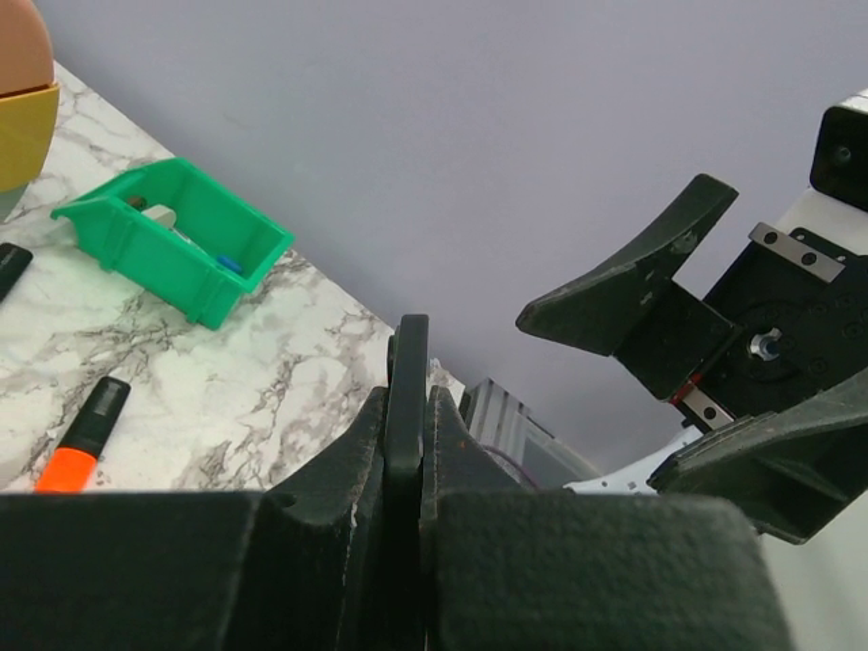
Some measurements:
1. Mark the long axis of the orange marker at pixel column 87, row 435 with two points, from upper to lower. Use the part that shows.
column 116, row 379 and column 55, row 496
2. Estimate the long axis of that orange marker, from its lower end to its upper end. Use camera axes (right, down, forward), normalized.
(-0.06, -0.66, 0.75)
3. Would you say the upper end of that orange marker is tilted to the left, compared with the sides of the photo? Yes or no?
No
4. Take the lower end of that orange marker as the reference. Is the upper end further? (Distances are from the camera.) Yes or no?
Yes
